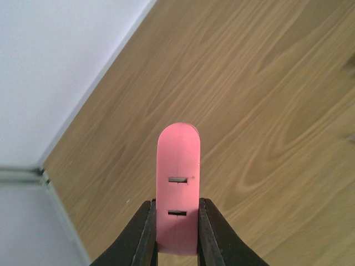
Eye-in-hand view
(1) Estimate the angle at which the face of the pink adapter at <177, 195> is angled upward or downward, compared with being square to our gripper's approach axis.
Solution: Up by 27°.
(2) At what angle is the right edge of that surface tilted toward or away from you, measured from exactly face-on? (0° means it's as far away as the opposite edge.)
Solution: Toward by 6°.
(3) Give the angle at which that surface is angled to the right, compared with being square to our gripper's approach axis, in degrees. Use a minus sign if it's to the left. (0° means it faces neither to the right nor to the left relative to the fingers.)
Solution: -7
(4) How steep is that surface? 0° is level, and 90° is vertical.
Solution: 24°.
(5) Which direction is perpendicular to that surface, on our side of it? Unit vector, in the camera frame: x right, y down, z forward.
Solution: (-0.11, -0.04, -0.99)
